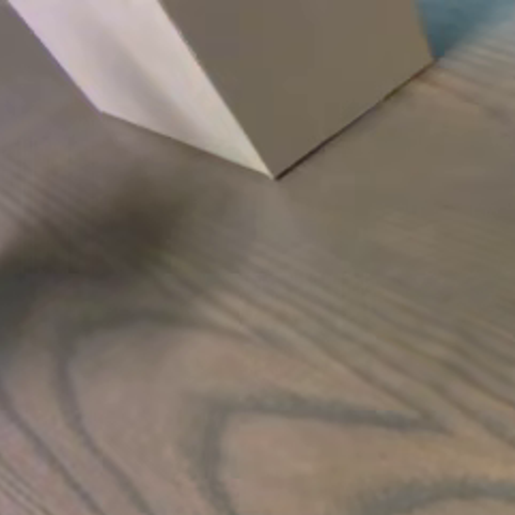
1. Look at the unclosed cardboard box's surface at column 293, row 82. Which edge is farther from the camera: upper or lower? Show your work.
Normal (right, down, forward): (0.54, 0.30, -0.79)
Result: lower
